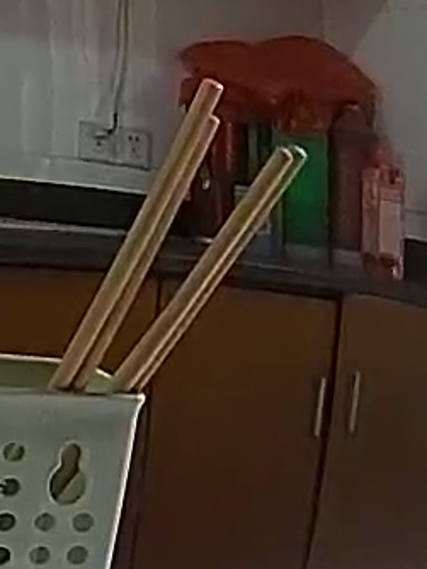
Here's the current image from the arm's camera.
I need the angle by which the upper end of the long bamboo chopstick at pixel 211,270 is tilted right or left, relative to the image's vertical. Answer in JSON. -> {"direction": "right", "degrees": 36}
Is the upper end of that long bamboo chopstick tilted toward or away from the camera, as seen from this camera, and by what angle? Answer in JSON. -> {"direction": "toward", "degrees": 6}
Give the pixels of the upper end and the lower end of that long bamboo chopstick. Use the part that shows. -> 297,146 and 120,392
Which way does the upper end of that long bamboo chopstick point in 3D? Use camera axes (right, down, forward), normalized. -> [0.61, -0.78, -0.12]
